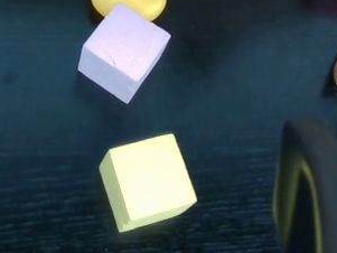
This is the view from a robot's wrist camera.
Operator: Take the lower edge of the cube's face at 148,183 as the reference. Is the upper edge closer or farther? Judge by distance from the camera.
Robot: farther
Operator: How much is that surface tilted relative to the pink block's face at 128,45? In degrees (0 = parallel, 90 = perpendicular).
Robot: 3 degrees
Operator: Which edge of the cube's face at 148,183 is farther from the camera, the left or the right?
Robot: the right edge
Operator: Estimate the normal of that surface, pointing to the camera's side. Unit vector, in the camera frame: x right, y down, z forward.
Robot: [0.26, -0.29, -0.92]
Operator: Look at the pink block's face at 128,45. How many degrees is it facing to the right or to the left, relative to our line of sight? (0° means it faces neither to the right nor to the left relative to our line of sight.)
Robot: to the right by 10 degrees
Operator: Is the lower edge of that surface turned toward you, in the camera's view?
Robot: yes
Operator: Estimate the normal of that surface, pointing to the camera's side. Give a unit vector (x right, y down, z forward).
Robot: [0.22, -0.32, -0.92]
